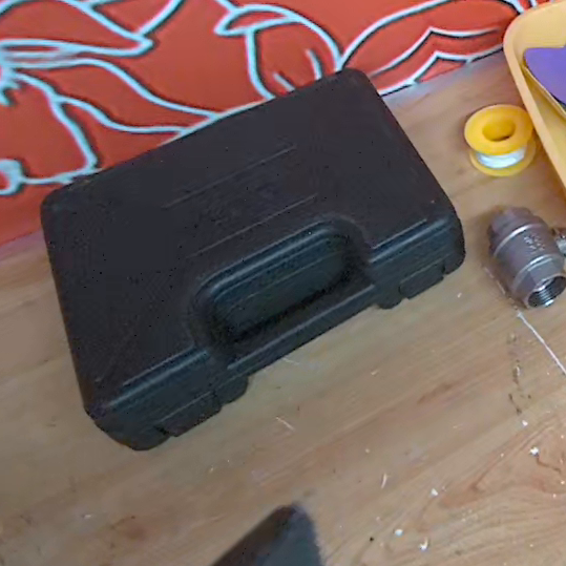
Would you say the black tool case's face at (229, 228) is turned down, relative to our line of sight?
nope
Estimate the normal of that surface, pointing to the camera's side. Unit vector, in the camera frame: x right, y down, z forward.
x=-0.33, y=-0.54, z=-0.78
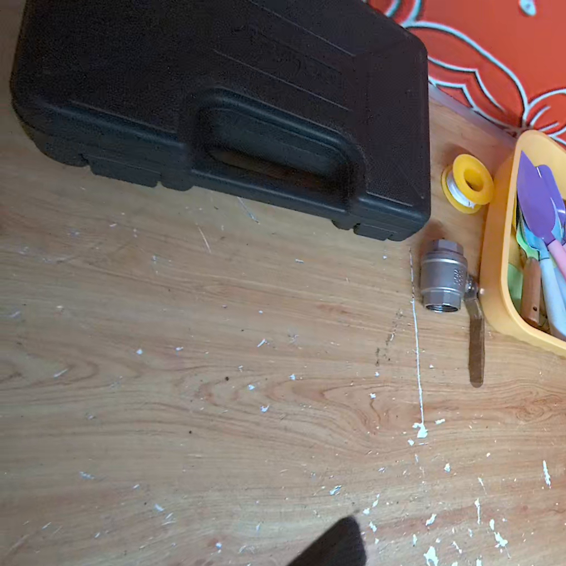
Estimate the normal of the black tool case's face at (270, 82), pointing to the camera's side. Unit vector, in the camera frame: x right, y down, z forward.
x=0.18, y=-0.28, z=-0.94
